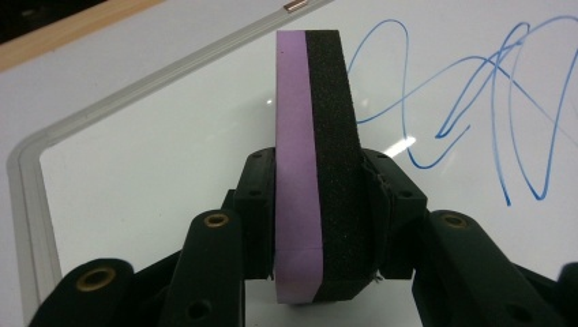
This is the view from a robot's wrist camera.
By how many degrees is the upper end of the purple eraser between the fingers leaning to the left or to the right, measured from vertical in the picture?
to the left by 2°
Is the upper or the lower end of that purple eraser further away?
the upper end
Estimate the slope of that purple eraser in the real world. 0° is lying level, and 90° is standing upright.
2°
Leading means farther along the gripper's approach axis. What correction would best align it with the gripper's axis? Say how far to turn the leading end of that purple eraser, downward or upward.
turn it downward by 43°
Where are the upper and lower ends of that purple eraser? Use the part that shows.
(290, 31) and (301, 303)
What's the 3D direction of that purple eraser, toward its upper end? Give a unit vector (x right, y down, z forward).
(-0.02, -0.87, 0.49)
